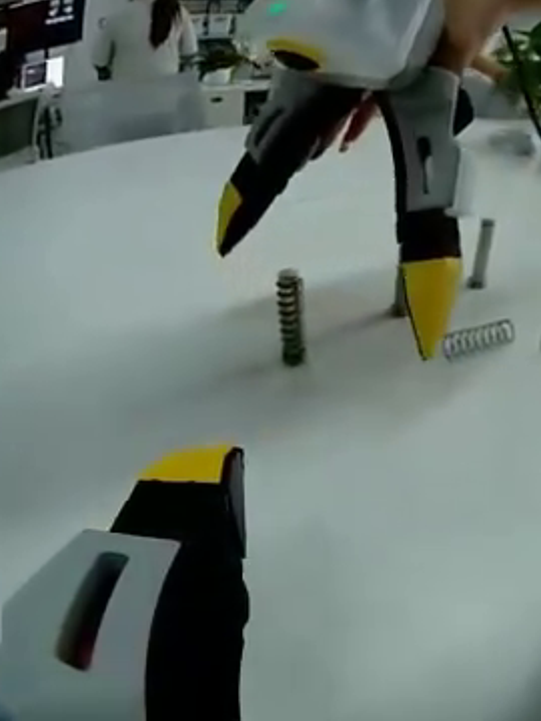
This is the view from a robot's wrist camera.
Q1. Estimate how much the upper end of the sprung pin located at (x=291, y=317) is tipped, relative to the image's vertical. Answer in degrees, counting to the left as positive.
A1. 3

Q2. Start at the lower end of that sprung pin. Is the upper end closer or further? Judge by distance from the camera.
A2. Closer.

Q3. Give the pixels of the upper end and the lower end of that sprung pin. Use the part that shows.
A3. (x=289, y=269) and (x=295, y=365)

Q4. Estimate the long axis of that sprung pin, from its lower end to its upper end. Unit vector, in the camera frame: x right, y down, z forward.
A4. (-0.09, -0.77, -0.63)

